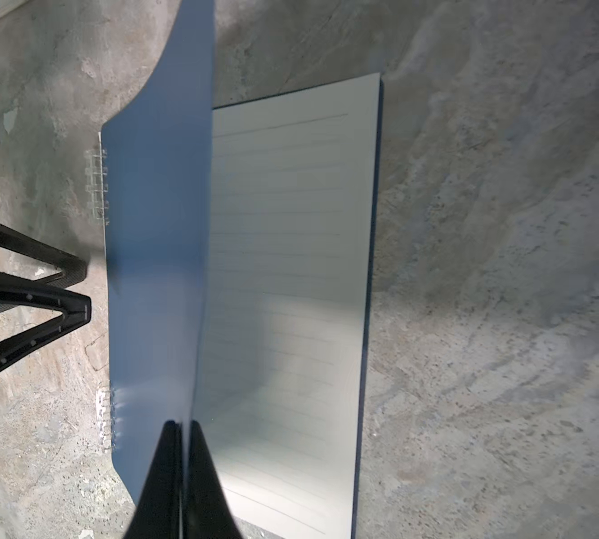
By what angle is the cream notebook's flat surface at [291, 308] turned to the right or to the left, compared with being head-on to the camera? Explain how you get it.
Normal (right, down, forward): (-0.09, 0.13, -0.99)
Result: 7 deg left
